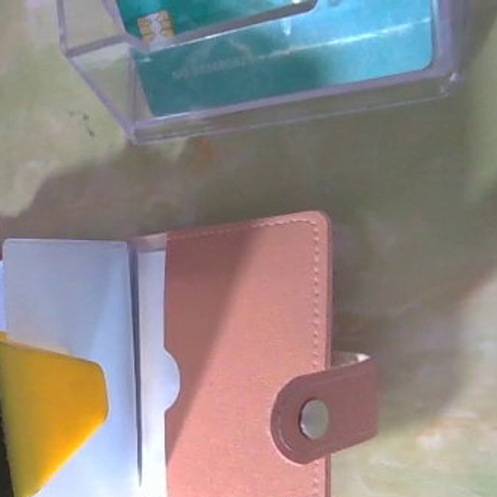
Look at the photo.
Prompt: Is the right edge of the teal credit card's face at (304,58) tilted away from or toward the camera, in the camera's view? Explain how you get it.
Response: Normal (right, down, forward): x=-0.24, y=0.75, z=-0.62
Result: toward

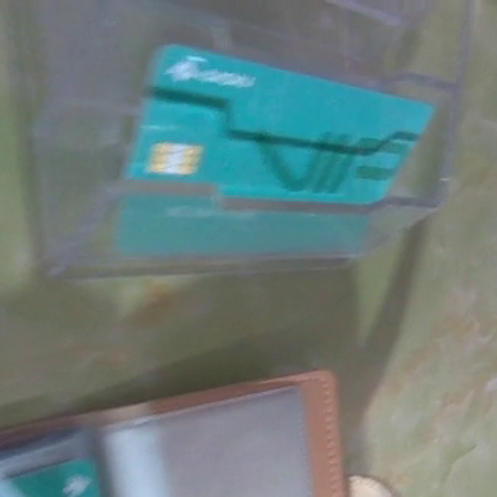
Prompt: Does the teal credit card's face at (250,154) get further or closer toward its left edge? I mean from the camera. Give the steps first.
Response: Normal (right, down, forward): x=0.43, y=0.66, z=-0.62
Result: closer

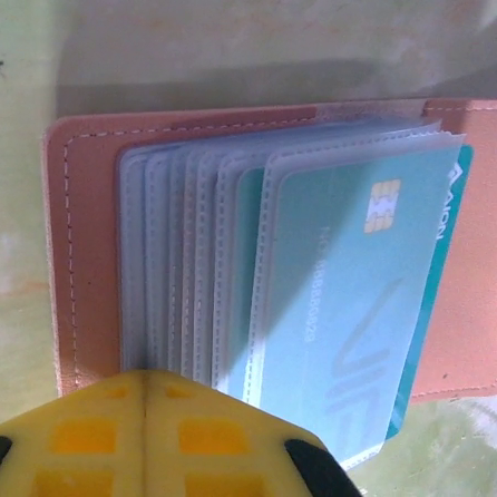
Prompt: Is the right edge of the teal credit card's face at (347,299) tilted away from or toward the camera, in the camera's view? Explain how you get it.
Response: Normal (right, down, forward): x=0.55, y=0.35, z=-0.76
Result: away

